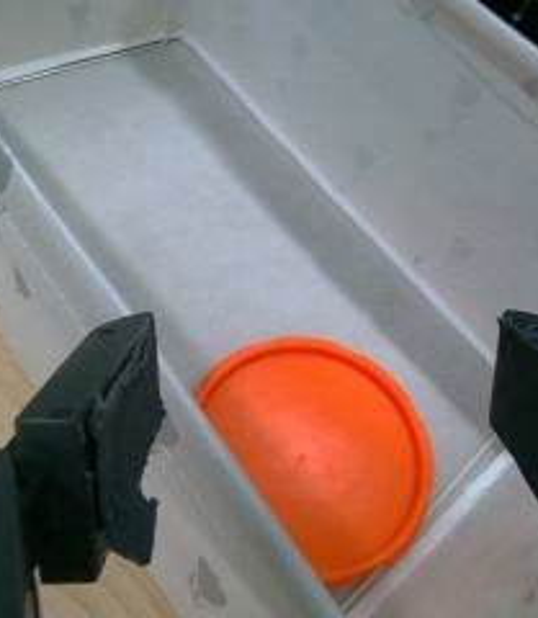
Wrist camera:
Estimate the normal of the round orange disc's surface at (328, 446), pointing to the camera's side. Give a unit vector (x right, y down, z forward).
(0.17, -0.43, -0.89)
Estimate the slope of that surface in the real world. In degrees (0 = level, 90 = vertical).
5°
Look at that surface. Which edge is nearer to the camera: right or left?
the left edge
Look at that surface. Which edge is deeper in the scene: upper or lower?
the upper edge
